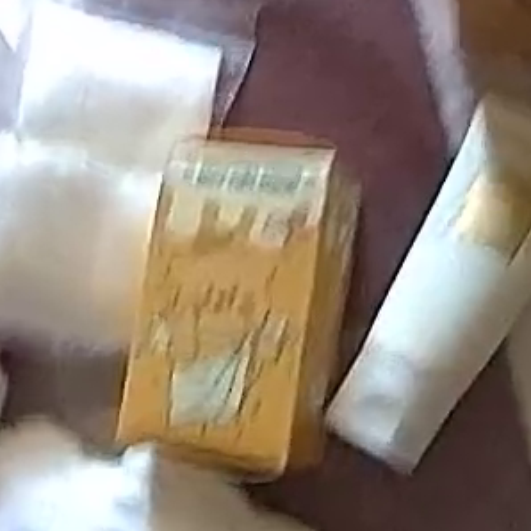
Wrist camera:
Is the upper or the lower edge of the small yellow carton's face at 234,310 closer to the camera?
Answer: Lower
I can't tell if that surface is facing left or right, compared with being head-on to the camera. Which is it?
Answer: Left
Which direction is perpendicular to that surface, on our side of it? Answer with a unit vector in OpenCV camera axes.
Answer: [-0.25, -0.19, -0.95]
